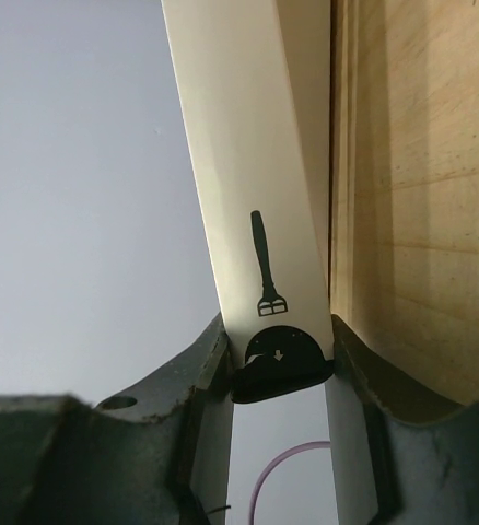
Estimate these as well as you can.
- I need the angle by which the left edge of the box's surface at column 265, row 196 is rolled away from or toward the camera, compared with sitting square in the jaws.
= 4° toward
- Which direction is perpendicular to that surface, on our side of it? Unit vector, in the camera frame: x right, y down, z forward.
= x=-0.05, y=0.00, z=-1.00
